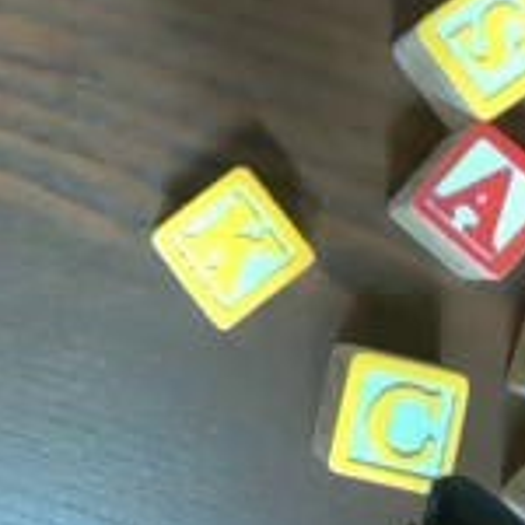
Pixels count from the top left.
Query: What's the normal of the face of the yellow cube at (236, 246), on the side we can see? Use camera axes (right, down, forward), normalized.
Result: [0.11, -0.01, -0.99]
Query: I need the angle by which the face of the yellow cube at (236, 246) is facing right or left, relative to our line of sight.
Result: 5° right
